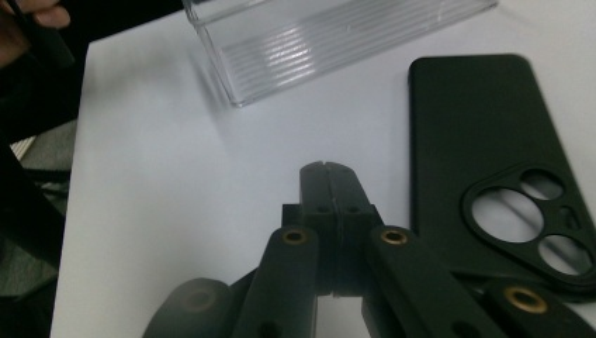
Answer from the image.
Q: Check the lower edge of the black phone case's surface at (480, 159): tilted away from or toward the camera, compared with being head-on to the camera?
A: Toward the camera.
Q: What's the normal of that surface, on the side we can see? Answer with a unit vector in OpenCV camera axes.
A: [-0.20, -0.59, -0.78]
